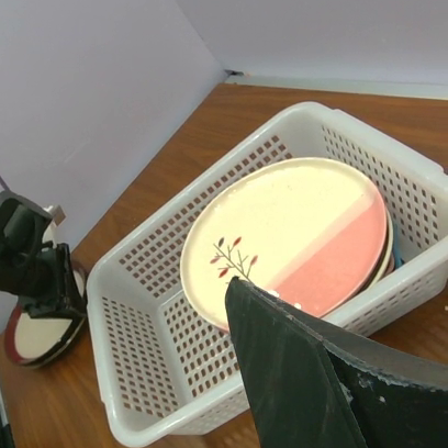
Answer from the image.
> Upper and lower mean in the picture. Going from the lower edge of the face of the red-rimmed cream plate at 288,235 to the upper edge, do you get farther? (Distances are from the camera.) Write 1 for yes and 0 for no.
1
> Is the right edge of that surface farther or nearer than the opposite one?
nearer
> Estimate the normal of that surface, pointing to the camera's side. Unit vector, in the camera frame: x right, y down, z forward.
x=-0.49, y=-0.56, z=-0.67
